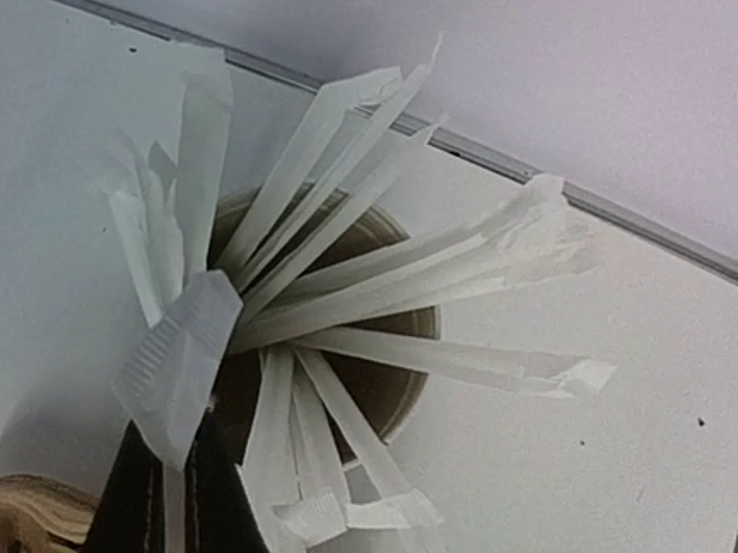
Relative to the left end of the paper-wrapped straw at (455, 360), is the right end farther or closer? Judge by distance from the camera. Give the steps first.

Ends: right (611, 383); left (300, 330)
Axis, left to right (right, down, forward): [0.74, 0.07, -0.67]
Result: closer

